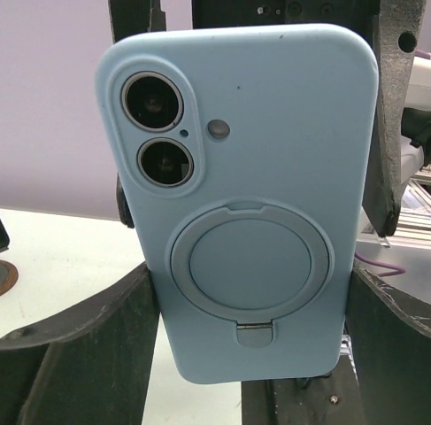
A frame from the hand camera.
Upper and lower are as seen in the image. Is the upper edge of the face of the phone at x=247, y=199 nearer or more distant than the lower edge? Nearer.
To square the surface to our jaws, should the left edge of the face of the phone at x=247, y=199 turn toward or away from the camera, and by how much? Turn it 3 degrees away from the camera.
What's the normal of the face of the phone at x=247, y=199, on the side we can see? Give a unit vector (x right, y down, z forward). (-0.06, 0.49, -0.87)
